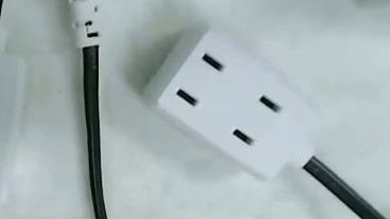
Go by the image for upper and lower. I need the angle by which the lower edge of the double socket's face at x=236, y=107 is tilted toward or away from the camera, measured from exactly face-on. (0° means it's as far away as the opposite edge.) Away by 7°.
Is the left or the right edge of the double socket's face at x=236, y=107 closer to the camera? Left.
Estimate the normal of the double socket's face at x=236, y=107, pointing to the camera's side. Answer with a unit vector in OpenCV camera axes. (0.25, 0.11, -0.96)
